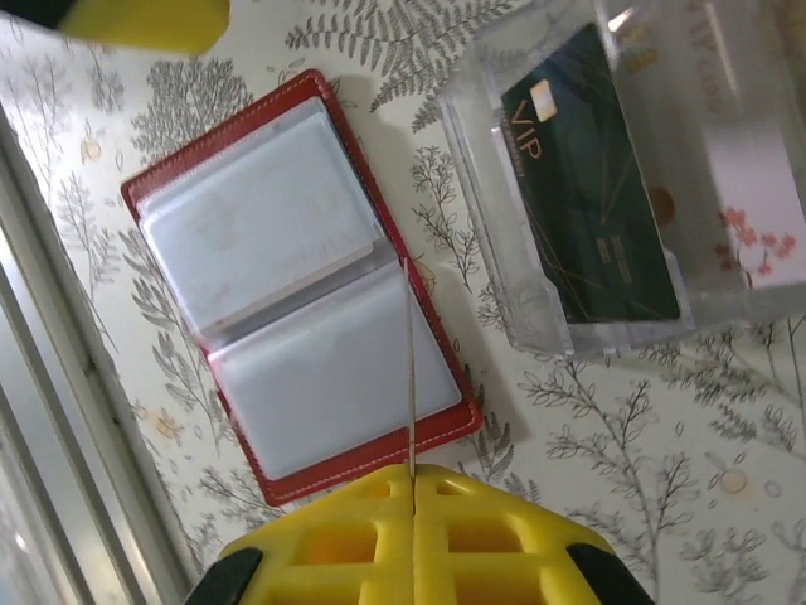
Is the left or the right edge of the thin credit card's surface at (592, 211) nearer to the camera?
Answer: the right edge
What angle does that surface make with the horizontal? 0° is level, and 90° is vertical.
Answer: 35°
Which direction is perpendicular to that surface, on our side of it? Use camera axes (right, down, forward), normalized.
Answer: [-0.70, 0.25, -0.67]
